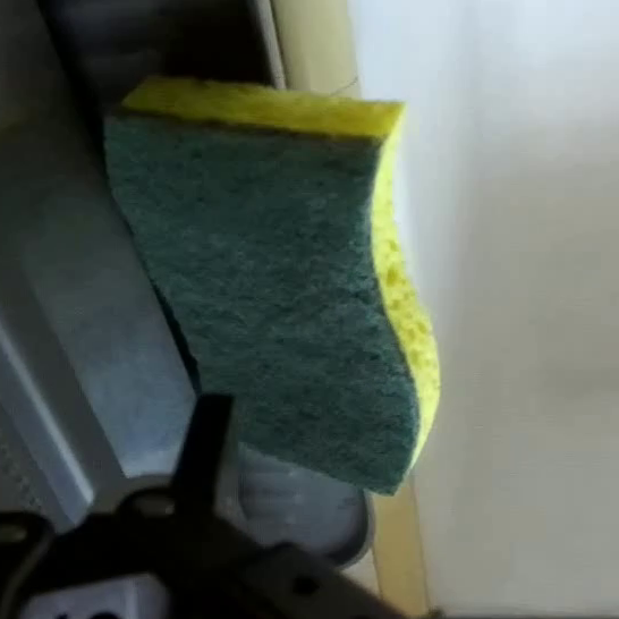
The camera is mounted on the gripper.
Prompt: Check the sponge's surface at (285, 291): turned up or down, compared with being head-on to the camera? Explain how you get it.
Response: Normal (right, down, forward): x=-0.43, y=0.61, z=-0.67
Result: down

